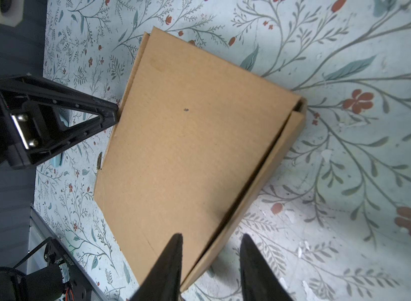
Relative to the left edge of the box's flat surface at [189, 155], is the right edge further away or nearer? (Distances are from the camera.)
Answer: Nearer.
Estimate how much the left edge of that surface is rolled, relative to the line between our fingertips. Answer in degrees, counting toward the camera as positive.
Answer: -33
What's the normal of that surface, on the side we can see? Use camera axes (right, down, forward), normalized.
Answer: (-0.58, -0.01, -0.82)
